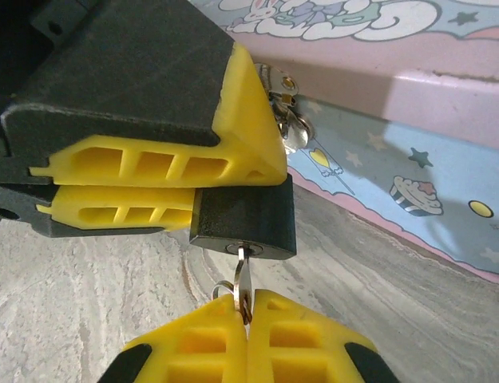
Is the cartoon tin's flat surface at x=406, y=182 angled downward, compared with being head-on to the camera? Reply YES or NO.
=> YES
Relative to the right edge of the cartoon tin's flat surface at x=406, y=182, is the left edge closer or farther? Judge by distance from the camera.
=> Farther.
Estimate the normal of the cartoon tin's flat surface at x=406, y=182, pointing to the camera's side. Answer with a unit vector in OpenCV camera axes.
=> [-0.67, 0.70, -0.26]
